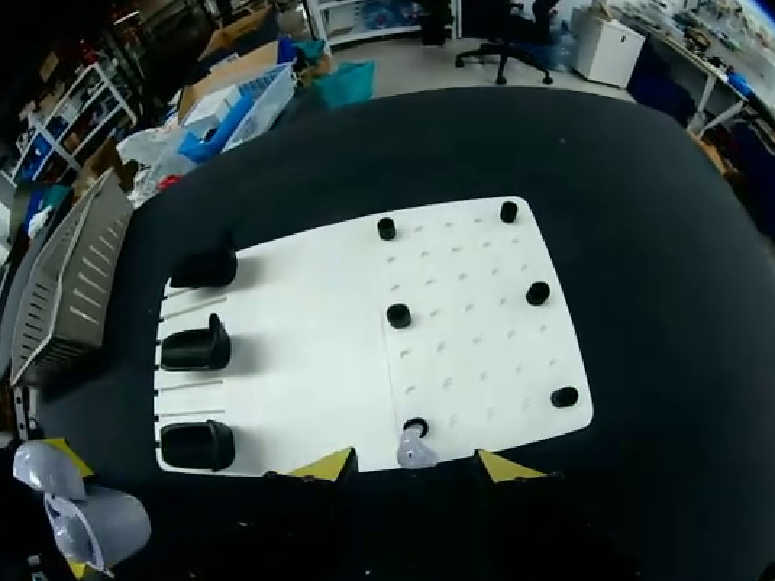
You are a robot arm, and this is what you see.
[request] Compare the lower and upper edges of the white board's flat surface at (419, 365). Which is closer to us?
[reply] the lower edge
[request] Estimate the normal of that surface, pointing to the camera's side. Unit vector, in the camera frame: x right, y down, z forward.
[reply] [-0.15, -0.42, -0.90]
